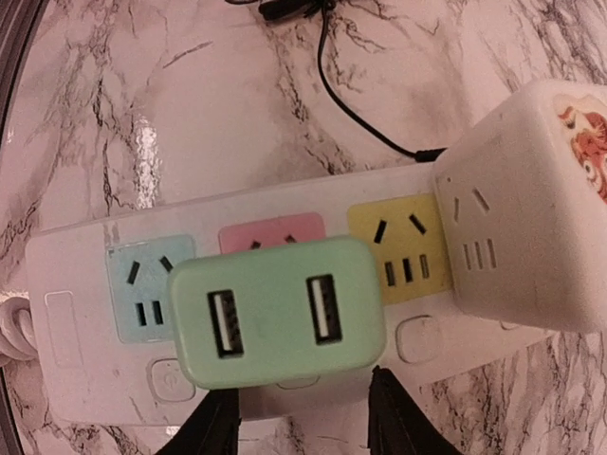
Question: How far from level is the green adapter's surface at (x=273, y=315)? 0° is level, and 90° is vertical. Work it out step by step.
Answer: Normal (right, down, forward): [0.04, -0.12, -0.99]
Up: [0.05, -0.14, -0.99]
Result: 1 deg.

